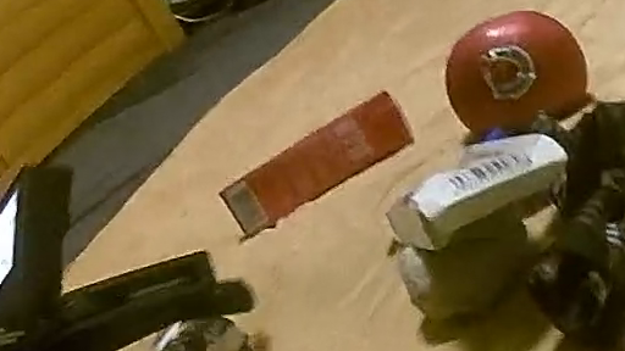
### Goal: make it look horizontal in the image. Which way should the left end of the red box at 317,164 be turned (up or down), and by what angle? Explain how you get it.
Ends: left 233,218; right 403,113
Result: Turn it 32° up.

